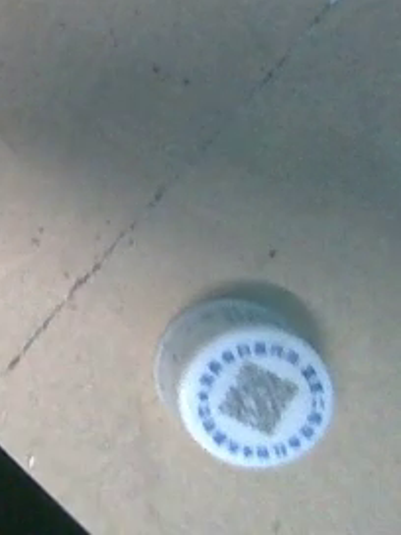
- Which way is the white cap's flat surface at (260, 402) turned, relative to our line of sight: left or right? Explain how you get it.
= Normal (right, down, forward): (0.37, 0.30, -0.88)
Result: Right.
